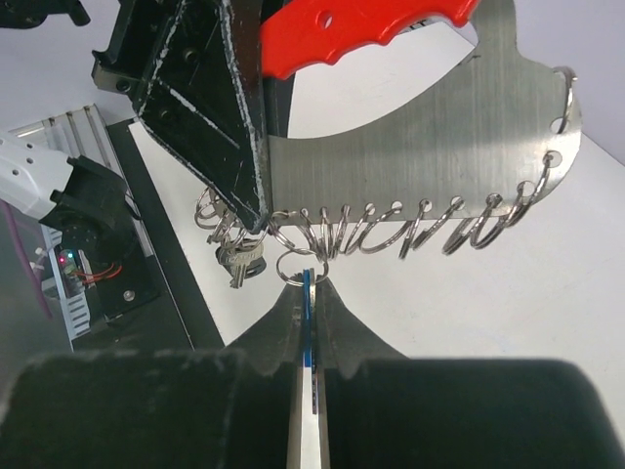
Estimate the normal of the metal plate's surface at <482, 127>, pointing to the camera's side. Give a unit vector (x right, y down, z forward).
(-0.50, 0.08, -0.86)
